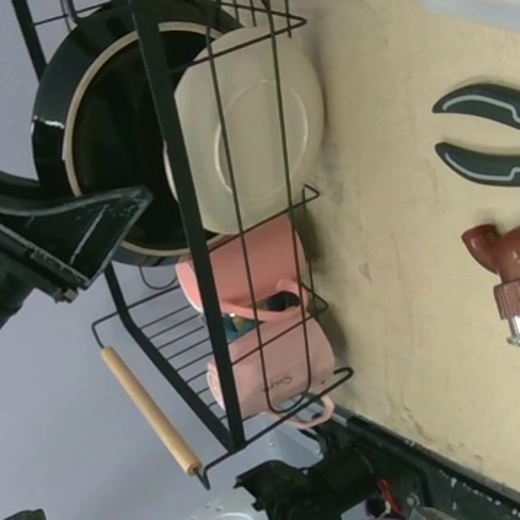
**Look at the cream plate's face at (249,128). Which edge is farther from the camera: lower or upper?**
lower

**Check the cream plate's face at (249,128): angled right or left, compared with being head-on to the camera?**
right

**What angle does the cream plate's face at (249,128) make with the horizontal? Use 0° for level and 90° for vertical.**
86°

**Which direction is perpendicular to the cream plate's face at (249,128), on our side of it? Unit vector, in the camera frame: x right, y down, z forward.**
x=0.59, y=0.30, z=-0.75

